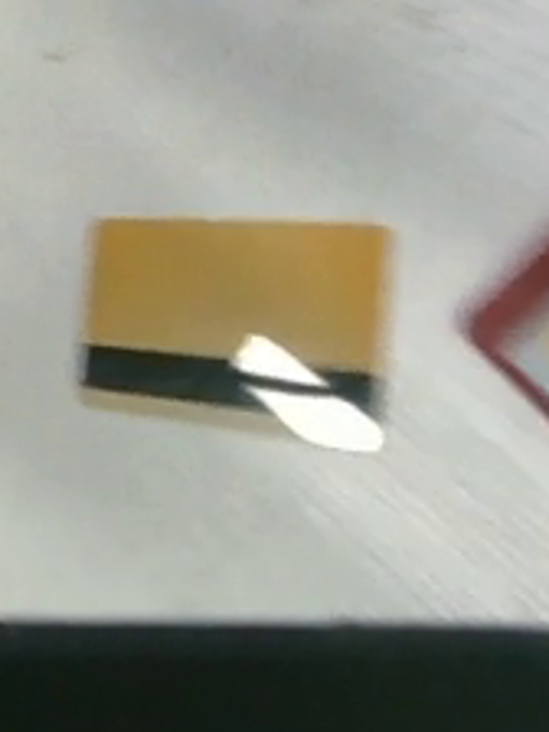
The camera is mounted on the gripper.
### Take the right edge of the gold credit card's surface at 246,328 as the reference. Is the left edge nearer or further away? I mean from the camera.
Further away.

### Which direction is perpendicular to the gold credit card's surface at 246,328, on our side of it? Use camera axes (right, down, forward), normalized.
x=-0.48, y=-0.01, z=-0.87

